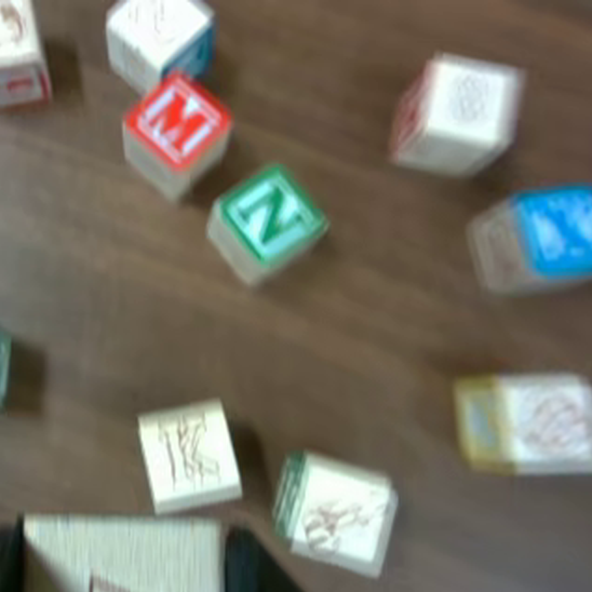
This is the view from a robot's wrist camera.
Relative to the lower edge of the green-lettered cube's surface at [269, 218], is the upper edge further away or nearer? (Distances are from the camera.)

further away

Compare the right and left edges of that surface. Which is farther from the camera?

right

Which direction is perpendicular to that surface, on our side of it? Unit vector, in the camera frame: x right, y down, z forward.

[0.23, -0.18, -0.96]

